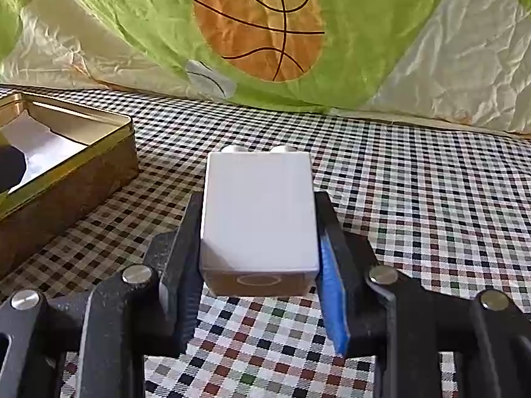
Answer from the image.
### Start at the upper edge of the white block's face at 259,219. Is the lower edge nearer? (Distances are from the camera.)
Yes

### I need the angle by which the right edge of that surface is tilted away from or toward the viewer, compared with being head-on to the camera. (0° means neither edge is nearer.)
0 deg

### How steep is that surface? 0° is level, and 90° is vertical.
30 deg

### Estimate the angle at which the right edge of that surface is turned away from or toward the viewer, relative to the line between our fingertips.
Toward the viewer by 1 deg

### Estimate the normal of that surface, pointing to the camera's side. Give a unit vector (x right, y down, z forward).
(0.01, -0.42, -0.91)

